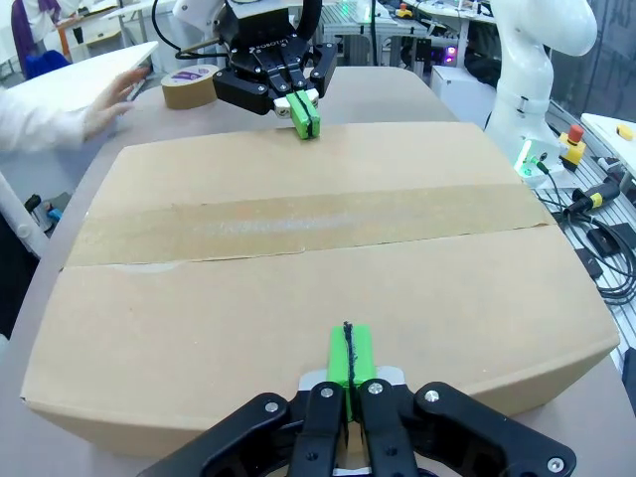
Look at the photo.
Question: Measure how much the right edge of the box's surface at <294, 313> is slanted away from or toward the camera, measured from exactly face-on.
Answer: 4° toward.

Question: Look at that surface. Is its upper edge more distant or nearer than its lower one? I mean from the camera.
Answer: More distant.

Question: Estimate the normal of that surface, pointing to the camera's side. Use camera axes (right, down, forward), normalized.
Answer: [-0.01, -0.74, -0.67]

